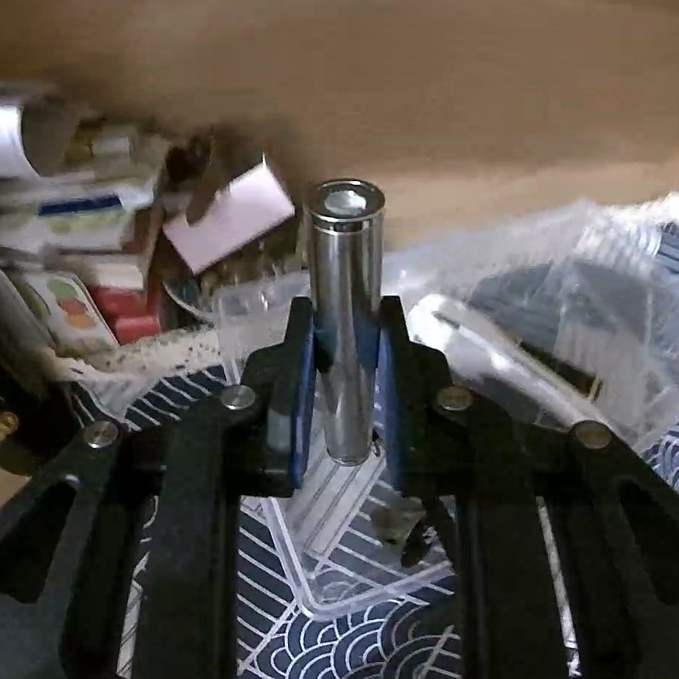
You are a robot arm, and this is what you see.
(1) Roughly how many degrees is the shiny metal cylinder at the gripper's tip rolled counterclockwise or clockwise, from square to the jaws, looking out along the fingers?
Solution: CCW by 1 degree.
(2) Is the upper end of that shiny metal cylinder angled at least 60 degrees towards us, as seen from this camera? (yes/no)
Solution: No.
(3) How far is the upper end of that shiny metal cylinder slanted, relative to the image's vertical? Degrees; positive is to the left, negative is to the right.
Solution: 1
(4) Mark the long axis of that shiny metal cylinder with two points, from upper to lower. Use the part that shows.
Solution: x=344, y=180 and x=348, y=464
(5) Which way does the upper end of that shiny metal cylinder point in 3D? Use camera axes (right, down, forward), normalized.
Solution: [-0.02, -0.76, -0.65]
